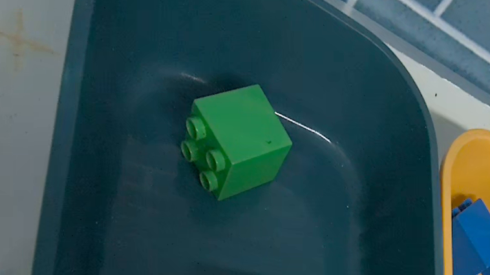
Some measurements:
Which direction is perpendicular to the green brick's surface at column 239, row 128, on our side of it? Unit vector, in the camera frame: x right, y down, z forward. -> [0.29, -0.57, -0.77]
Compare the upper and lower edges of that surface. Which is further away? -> the upper edge
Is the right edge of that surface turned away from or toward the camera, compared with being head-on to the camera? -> away from the camera
